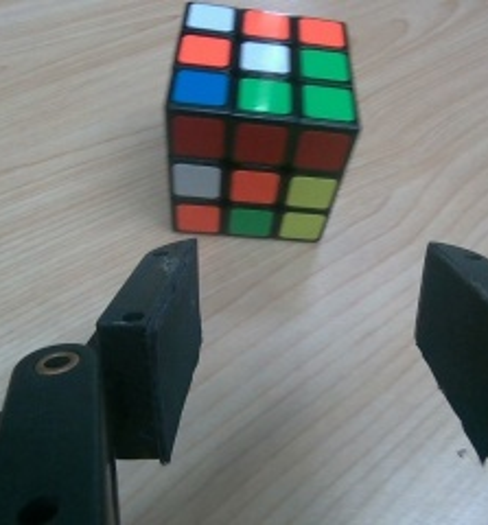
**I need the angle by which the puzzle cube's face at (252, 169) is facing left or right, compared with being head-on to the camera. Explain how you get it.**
Normal (right, down, forward): [-0.04, 0.82, -0.57]
Result: 3 deg left.

